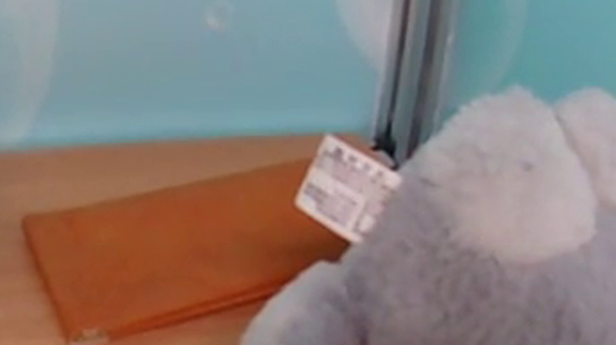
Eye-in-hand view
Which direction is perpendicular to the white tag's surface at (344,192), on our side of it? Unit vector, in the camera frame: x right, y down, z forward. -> [-0.25, 0.01, -0.97]
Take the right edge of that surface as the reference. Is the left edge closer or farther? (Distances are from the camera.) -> Farther.
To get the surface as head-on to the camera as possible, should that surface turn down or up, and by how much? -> Turn it up by 2°.
